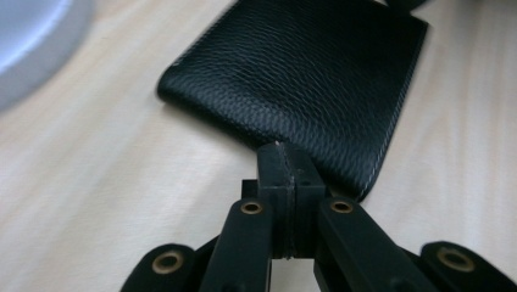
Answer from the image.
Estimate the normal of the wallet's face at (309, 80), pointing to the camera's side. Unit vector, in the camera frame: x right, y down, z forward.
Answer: (0.10, -0.40, -0.91)
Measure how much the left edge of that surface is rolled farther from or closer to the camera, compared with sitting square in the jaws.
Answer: 6° closer to the camera
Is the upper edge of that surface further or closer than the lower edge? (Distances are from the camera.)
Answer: further
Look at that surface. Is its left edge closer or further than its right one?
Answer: closer
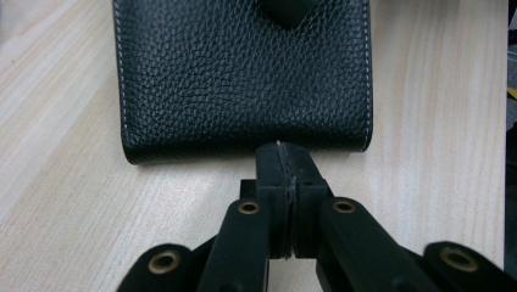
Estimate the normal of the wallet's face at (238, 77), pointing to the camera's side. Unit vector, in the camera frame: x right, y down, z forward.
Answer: (0.02, 0.00, -1.00)
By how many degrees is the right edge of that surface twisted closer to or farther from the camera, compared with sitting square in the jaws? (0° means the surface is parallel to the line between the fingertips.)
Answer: 1° farther from the camera
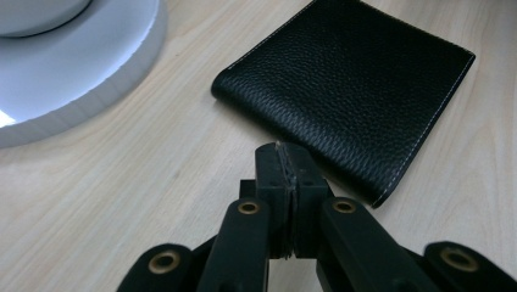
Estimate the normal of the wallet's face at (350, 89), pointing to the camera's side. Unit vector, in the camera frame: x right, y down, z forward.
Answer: (0.00, -0.44, -0.90)
